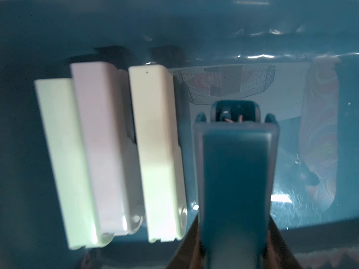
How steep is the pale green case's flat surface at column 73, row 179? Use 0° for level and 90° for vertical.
2 degrees.

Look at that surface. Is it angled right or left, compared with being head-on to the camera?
Left.

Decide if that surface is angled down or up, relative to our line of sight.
Down.

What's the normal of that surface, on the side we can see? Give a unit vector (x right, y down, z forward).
x=-0.22, y=0.16, z=-0.96

